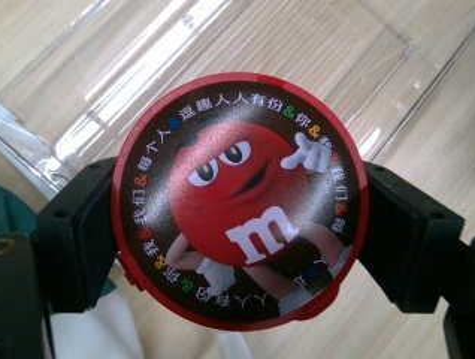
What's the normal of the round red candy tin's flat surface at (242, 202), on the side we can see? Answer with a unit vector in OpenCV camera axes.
x=0.08, y=0.00, z=-1.00

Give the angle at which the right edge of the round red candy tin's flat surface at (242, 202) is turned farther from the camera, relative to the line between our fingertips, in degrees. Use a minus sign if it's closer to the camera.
0

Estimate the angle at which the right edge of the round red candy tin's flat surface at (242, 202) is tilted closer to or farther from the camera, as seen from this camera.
5 degrees farther

